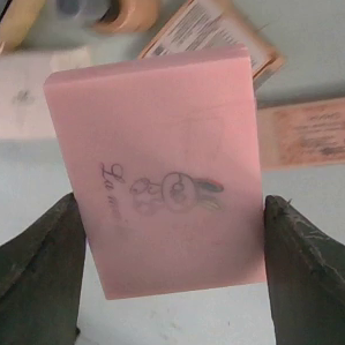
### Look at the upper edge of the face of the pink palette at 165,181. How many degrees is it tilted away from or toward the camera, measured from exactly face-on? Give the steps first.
Normal (right, down, forward): x=-0.02, y=0.49, z=-0.87
Result: 30° toward

